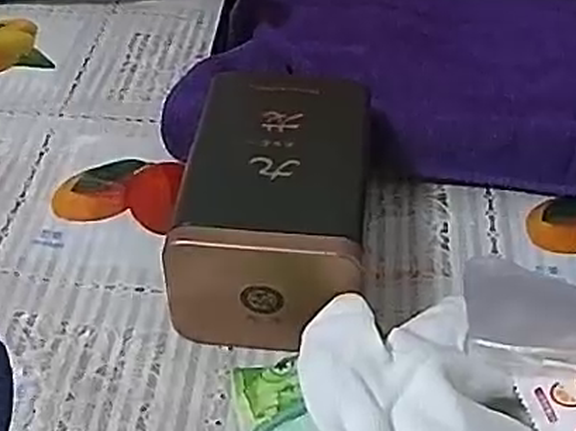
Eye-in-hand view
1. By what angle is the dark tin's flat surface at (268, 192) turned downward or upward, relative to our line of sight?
up by 47 degrees
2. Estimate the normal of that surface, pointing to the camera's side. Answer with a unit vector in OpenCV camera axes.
(0.00, -0.71, -0.70)
